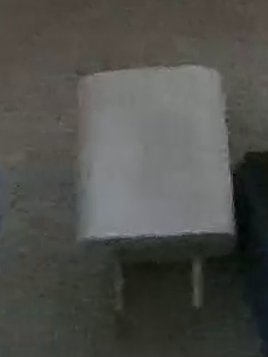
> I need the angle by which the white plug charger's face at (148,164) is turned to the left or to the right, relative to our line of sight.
to the left by 8 deg
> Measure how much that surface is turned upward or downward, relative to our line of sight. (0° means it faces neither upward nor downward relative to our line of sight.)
upward by 17 deg
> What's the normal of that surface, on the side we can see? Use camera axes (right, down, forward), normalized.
[-0.15, -0.27, -0.95]
